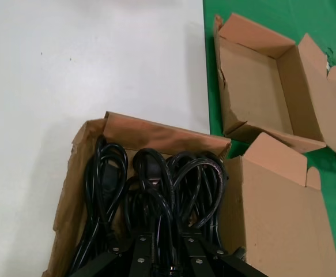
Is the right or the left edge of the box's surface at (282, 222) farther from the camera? right
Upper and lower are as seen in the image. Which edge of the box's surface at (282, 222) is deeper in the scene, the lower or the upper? upper
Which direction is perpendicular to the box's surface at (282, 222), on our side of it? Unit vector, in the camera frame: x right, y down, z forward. x=0.57, y=-0.31, z=-0.76
